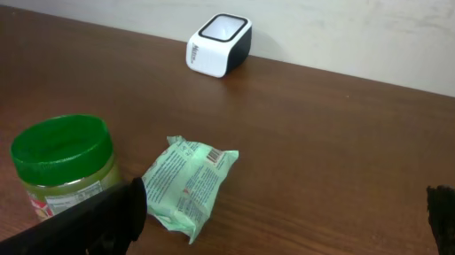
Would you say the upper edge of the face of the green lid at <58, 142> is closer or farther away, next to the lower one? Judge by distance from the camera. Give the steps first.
Normal (right, down, forward): x=0.02, y=-0.76, z=-0.65
Result: farther away
